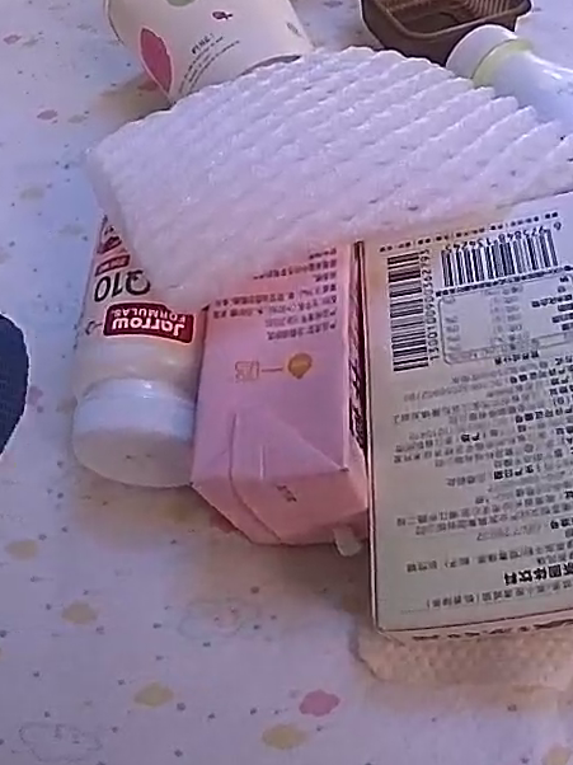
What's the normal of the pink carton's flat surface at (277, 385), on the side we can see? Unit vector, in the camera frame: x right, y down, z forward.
x=-0.30, y=-0.46, z=-0.84

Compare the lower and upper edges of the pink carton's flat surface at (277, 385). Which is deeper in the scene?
The upper edge.

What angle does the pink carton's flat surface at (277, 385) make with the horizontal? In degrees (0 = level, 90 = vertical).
14°.

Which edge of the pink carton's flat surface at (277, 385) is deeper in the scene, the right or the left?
The left edge.

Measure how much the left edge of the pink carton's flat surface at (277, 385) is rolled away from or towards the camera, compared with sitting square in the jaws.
15° away from the camera.

